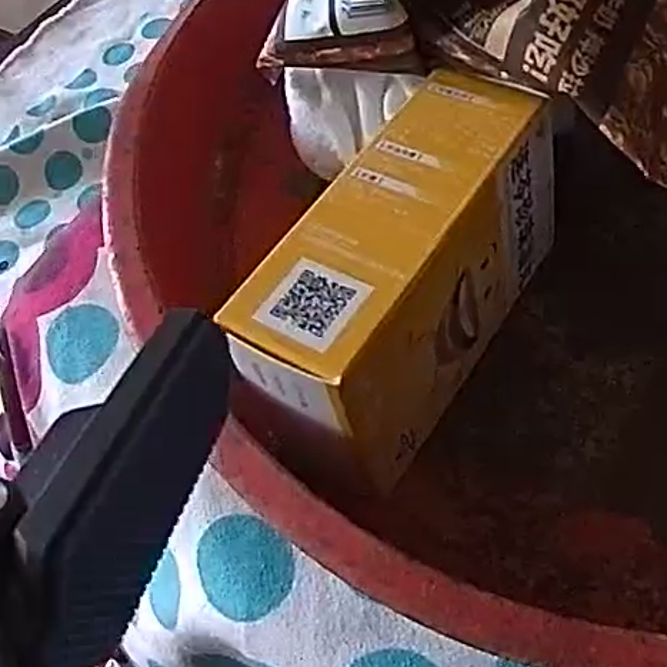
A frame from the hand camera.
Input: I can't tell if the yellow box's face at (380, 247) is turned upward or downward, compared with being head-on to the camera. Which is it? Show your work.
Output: Normal (right, down, forward): x=-0.18, y=-0.56, z=-0.81
Result: Up
